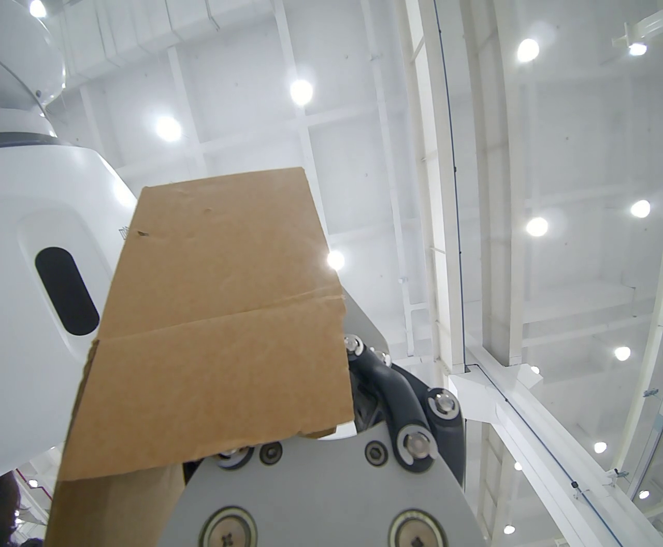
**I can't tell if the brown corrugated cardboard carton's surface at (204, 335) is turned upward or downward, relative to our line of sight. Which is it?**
up

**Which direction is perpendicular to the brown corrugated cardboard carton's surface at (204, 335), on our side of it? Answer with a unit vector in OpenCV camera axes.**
x=0.07, y=-0.58, z=-0.81

